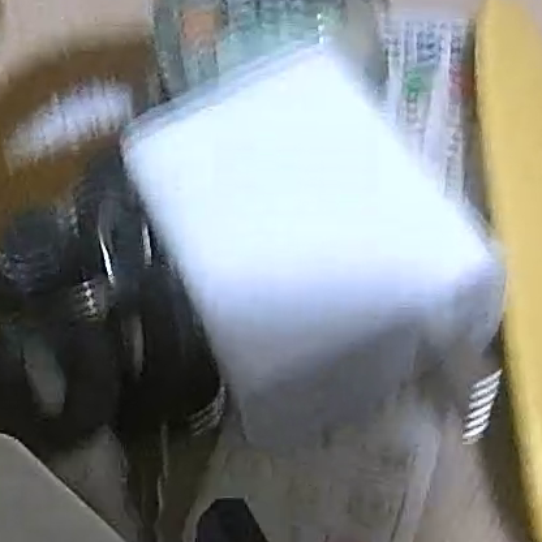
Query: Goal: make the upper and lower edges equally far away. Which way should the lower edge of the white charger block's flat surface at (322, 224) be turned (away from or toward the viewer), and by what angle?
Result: Turn it away from the viewer by 34°.
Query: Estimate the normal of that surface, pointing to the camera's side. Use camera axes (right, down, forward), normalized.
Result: (-0.13, -0.51, -0.85)
